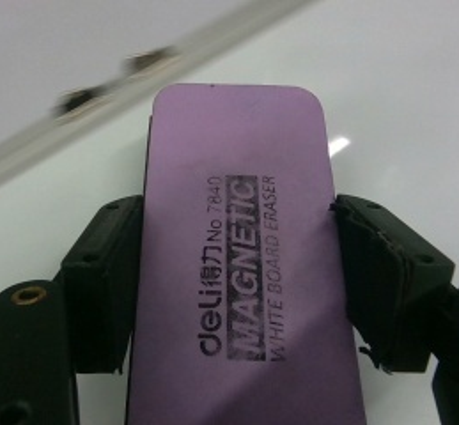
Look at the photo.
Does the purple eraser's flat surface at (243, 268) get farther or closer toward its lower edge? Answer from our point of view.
closer
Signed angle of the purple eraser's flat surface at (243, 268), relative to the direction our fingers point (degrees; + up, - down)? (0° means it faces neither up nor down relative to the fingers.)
42
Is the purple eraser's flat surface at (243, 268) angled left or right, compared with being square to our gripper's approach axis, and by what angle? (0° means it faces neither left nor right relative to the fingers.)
2 deg right
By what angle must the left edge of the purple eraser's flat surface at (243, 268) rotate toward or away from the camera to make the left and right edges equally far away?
turn it 8 deg away from the camera
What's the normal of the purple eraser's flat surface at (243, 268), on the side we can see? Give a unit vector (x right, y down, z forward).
[0.09, -0.41, -0.91]
